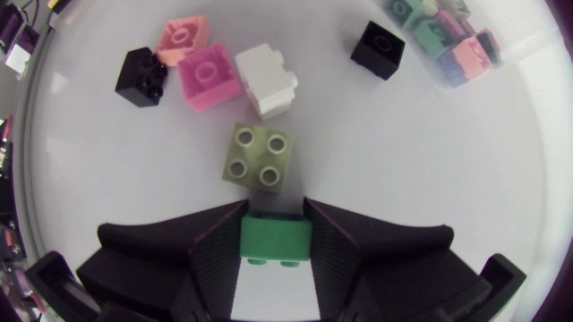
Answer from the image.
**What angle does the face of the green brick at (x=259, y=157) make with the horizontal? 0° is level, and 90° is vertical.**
2°

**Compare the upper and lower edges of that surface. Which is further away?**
upper

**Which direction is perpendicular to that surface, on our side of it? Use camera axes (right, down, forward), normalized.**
x=0.06, y=-0.15, z=-0.99

